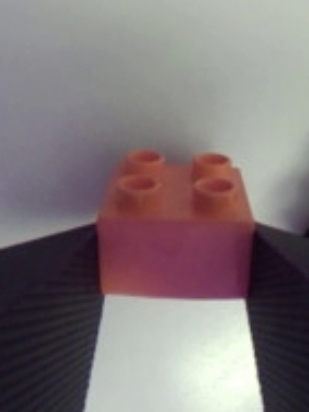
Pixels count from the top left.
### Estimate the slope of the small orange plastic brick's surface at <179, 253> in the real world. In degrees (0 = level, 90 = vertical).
18 deg

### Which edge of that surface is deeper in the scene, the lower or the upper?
lower

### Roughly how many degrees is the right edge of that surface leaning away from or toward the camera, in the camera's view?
toward by 1 deg

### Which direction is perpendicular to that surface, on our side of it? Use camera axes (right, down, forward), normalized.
x=-0.07, y=0.37, z=-0.93

